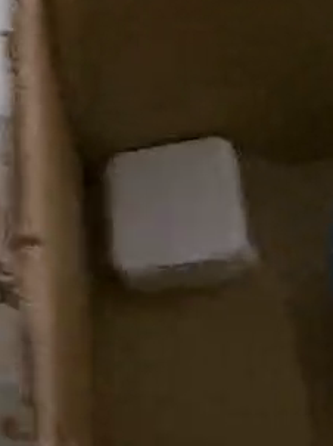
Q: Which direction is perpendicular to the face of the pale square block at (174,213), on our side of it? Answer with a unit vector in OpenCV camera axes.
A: [-0.06, -0.32, -0.94]
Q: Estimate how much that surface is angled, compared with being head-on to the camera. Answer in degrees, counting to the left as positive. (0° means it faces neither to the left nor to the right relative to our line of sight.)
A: 3
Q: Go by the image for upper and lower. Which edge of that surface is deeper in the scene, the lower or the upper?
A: upper
